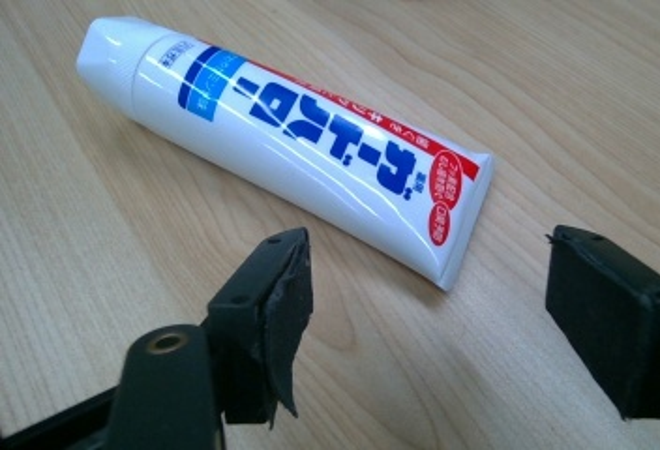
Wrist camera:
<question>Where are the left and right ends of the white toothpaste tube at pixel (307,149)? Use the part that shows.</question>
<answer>(83,42) and (479,231)</answer>
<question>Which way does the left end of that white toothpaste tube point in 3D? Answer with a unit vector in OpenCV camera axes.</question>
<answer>[-0.89, -0.43, 0.14]</answer>
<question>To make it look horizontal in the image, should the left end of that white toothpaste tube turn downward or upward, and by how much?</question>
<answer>Turn it 26 degrees downward</answer>
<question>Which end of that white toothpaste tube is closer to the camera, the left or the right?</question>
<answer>The right end</answer>
